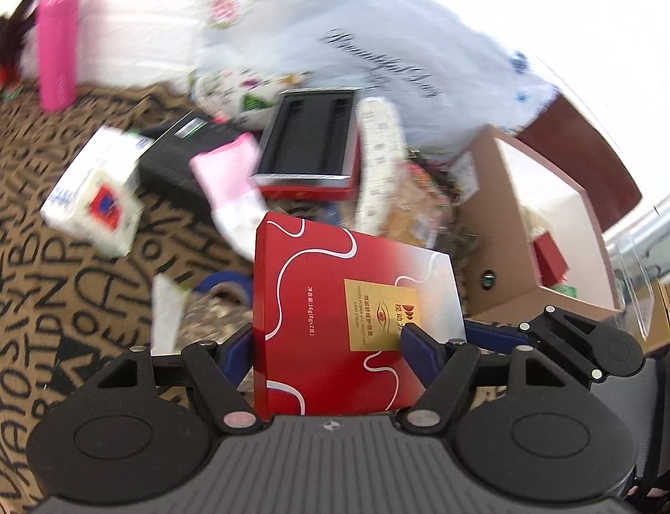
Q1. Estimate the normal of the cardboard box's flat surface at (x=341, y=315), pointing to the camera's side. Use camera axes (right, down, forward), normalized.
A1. [0.46, -0.38, -0.80]

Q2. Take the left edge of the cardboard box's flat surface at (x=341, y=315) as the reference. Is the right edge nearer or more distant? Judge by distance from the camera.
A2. more distant

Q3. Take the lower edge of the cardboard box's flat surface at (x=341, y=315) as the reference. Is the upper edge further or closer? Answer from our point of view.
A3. further

